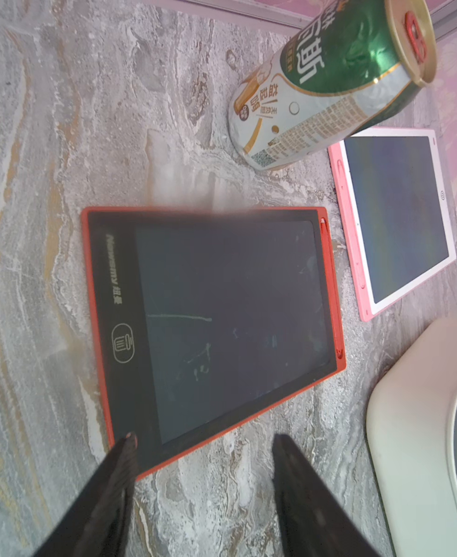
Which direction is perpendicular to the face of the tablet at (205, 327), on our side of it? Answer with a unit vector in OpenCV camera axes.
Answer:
[0.62, -0.07, -0.78]
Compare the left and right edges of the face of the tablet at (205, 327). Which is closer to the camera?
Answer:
The left edge
